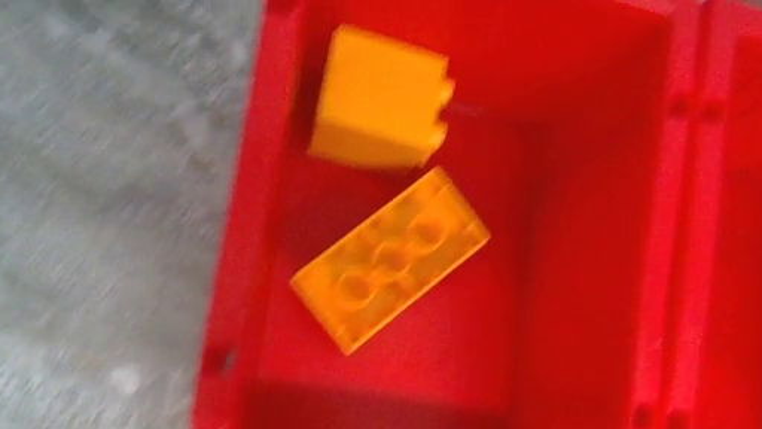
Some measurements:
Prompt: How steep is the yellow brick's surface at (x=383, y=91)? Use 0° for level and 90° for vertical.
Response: 4°.

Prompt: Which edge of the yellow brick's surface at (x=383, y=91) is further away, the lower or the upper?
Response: The upper edge.

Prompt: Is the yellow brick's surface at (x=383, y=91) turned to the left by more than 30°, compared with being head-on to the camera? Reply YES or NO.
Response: NO

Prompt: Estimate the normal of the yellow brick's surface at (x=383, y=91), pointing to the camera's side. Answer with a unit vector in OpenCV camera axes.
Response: [0.25, -0.21, -0.95]

